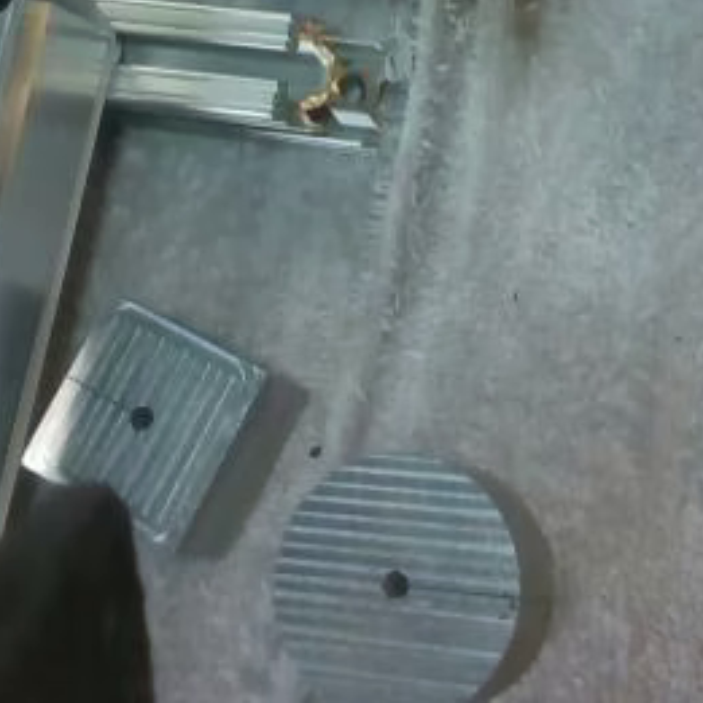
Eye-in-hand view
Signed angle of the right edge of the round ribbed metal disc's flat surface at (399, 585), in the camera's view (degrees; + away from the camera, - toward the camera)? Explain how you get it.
Normal (right, down, forward): x=-0.33, y=-0.10, z=-0.94
Result: -17
